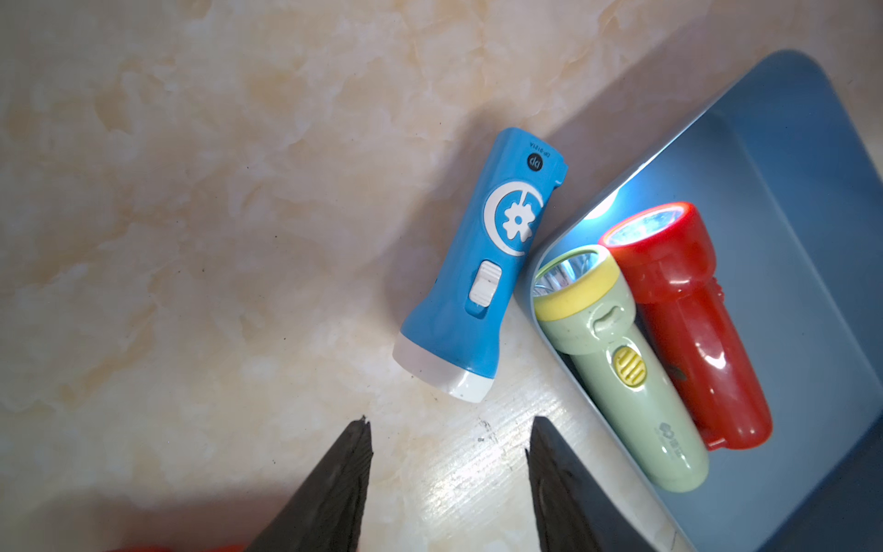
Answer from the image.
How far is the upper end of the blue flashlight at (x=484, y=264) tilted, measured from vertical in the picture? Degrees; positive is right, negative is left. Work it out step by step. Ends: upper (x=532, y=134); lower (x=438, y=388)
Result: 20
